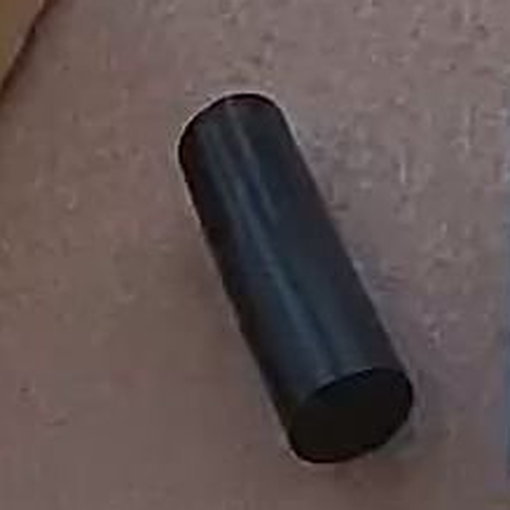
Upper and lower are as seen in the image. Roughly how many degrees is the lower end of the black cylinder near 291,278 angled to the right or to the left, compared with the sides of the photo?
22 deg right
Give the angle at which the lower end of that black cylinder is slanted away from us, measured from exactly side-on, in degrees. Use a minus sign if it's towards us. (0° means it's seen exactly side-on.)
-39
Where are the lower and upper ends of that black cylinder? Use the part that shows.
369,457 and 221,97
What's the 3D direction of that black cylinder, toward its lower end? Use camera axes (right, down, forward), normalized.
x=0.30, y=0.71, z=-0.64
